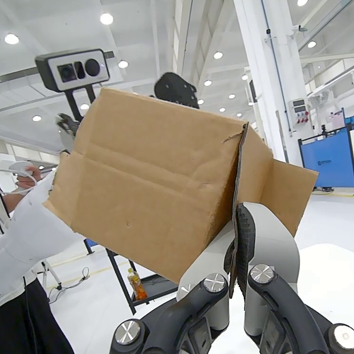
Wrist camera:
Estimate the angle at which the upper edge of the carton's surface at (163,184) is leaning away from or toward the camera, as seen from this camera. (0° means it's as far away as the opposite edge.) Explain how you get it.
Normal (right, down, forward): [-0.49, -0.12, -0.86]
Result: Away from the camera by 6°

